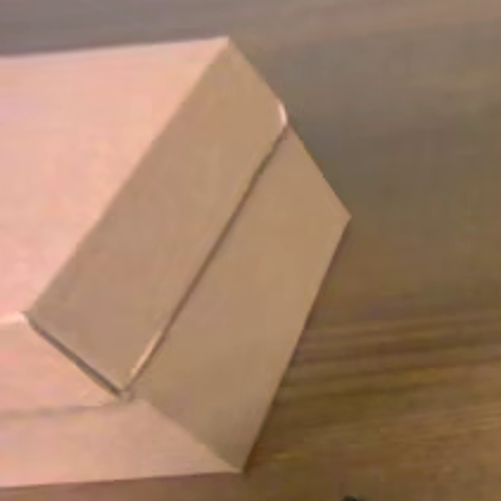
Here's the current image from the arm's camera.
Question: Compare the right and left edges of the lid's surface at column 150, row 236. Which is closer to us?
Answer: The left edge.

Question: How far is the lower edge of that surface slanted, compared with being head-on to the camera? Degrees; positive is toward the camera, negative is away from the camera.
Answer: 7

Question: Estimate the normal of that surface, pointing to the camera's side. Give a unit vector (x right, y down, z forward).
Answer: (0.82, -0.07, -0.57)

